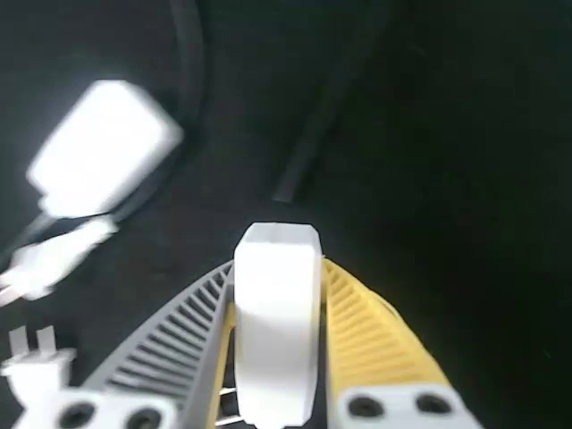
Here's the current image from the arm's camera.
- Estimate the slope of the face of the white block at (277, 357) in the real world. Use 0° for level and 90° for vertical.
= 8 degrees
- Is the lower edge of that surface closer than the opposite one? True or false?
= False
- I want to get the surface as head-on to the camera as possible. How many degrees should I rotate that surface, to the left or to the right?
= Turn it 5 degrees right
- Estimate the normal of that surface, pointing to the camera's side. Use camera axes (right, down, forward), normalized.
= x=-0.06, y=0.21, z=-0.98
